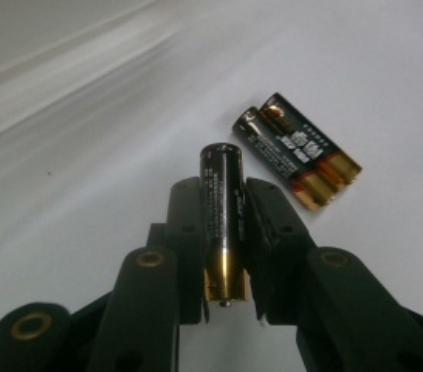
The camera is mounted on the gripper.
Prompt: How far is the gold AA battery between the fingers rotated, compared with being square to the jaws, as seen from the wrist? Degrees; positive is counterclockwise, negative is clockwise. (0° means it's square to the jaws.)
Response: 0

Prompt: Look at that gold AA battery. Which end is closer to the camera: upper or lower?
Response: the lower end

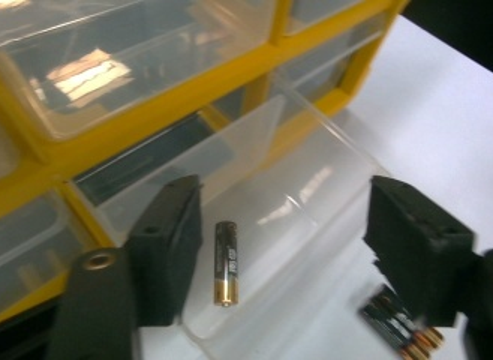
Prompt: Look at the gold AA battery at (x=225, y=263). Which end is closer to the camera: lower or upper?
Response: the lower end

